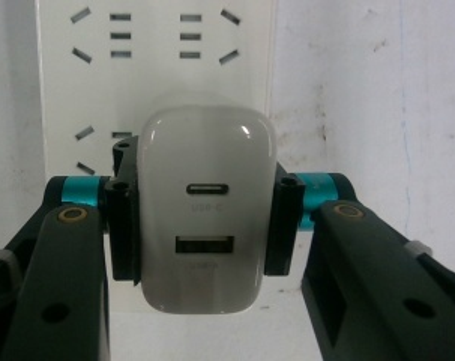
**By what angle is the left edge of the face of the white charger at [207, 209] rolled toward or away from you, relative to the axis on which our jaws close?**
0 deg.

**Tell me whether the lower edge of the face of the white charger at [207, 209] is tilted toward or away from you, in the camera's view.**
Away.

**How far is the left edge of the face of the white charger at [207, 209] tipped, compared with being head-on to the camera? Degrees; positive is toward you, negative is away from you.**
8

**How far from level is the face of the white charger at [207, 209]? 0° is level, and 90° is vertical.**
5 deg.

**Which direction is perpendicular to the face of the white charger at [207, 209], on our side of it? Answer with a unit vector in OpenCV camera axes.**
(0.19, 0.28, -0.94)

